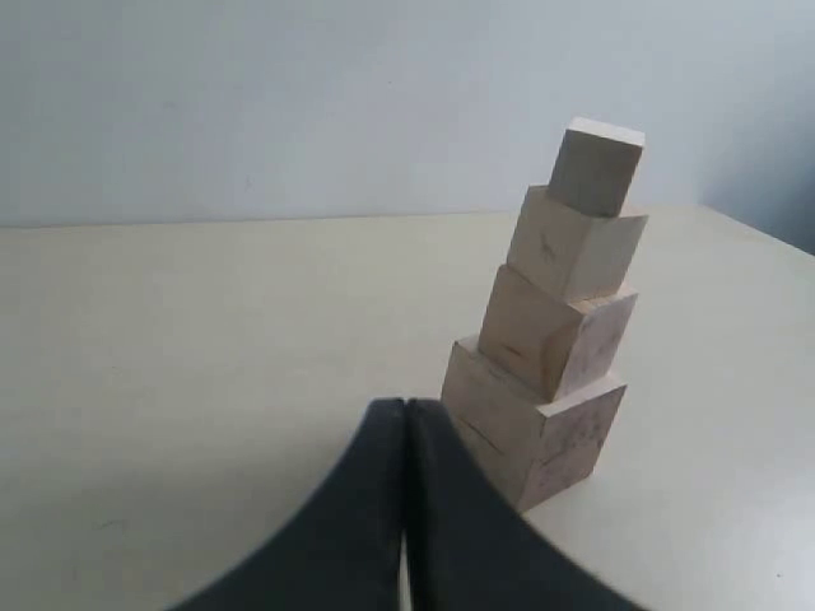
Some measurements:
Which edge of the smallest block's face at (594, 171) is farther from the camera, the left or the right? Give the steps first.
Normal (right, down, forward): x=-0.49, y=0.35, z=-0.80
Result: left
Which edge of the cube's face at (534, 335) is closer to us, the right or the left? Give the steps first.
Normal (right, down, forward): x=-0.73, y=0.20, z=-0.65
Result: right
